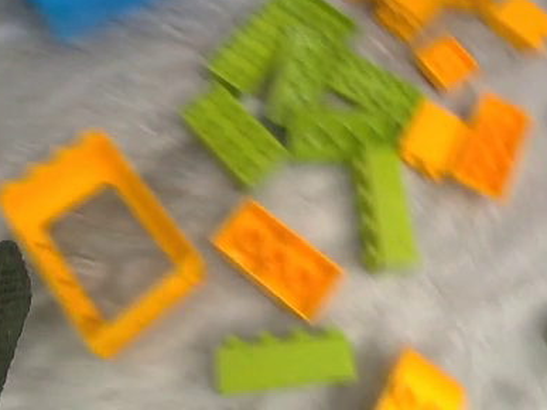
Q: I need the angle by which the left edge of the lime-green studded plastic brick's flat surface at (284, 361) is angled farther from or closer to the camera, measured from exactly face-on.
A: 4 deg closer to the camera
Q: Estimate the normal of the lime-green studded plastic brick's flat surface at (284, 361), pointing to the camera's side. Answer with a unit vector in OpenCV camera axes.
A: x=0.06, y=-0.28, z=-0.96
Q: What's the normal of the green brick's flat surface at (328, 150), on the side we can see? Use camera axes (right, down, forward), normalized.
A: x=0.10, y=0.10, z=-0.99
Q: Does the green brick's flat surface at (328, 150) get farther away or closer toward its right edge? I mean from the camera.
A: Farther away
